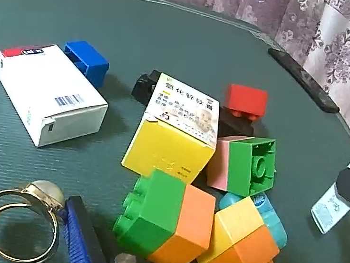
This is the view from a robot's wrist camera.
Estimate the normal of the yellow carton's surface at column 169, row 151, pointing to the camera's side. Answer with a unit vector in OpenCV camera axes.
x=-0.15, y=0.57, z=-0.80
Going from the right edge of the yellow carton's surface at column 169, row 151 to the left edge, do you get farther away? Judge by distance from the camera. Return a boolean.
true
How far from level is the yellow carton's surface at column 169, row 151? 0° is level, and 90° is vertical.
90°
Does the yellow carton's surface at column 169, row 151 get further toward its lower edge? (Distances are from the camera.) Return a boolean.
true
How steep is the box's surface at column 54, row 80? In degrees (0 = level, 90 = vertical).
2°
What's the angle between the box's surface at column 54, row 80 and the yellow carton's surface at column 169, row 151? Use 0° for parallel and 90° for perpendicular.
89°
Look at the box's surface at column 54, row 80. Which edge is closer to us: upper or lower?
the lower edge
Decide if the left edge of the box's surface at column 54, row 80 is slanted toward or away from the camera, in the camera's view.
toward the camera
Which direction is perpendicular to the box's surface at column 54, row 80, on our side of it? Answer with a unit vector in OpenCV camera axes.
x=0.42, y=-0.68, z=-0.60
